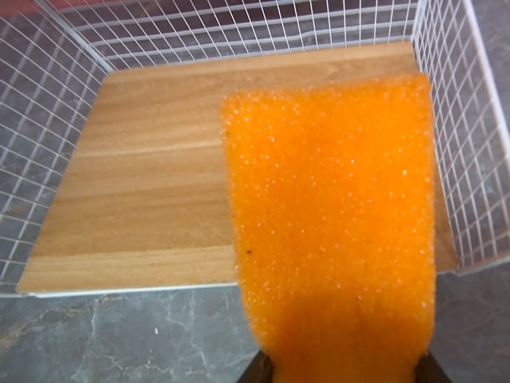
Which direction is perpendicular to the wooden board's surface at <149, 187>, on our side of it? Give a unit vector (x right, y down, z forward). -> [-0.37, -0.42, -0.83]
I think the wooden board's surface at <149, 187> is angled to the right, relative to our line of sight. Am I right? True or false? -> false
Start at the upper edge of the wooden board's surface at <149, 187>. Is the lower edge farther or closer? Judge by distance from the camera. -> closer
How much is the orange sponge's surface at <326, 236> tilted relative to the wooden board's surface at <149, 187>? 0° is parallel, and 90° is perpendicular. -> 26°
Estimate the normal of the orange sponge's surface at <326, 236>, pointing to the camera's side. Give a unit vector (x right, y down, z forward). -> [-0.35, 0.02, -0.94]
